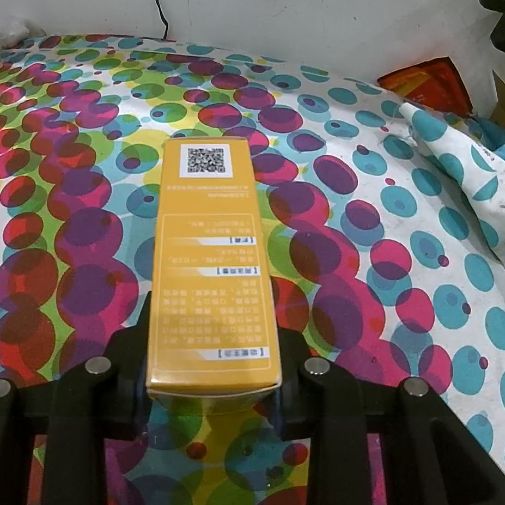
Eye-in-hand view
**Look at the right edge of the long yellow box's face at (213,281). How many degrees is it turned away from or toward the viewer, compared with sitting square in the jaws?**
0 deg

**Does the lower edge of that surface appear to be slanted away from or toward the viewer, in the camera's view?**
Toward the viewer

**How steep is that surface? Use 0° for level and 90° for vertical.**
0 deg

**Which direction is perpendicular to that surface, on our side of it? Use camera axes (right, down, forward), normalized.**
[0.12, -0.53, -0.84]

